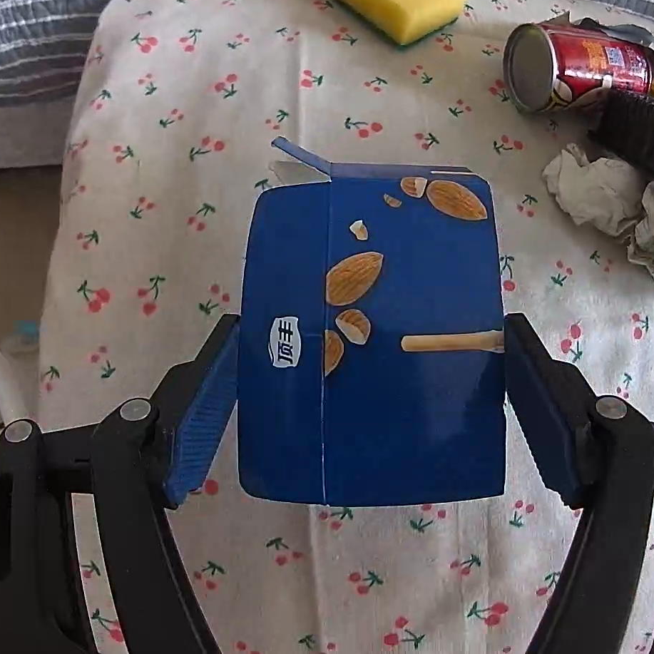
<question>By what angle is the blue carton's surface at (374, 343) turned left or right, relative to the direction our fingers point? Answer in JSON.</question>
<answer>{"direction": "right", "degrees": 4}</answer>
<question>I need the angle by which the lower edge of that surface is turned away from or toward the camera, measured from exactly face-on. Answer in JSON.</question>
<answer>{"direction": "toward", "degrees": 4}</answer>
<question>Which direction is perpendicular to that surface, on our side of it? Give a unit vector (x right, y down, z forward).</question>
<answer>(-0.04, -0.11, -0.99)</answer>
